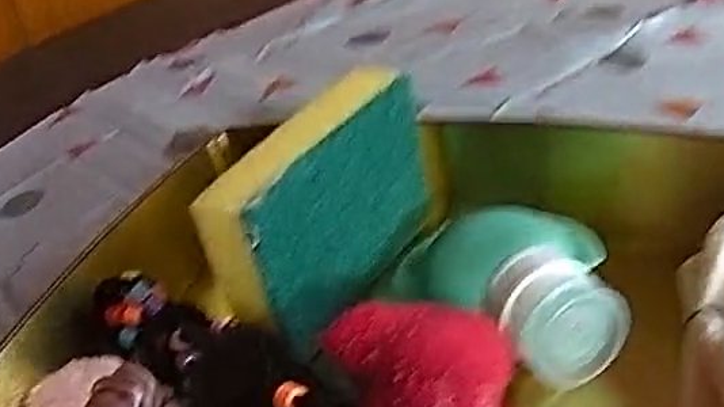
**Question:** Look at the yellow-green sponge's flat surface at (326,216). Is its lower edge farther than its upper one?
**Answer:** yes

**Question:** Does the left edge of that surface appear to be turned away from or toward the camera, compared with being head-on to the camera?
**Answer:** toward

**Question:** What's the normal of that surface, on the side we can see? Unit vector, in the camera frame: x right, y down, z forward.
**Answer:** [0.78, 0.10, -0.62]

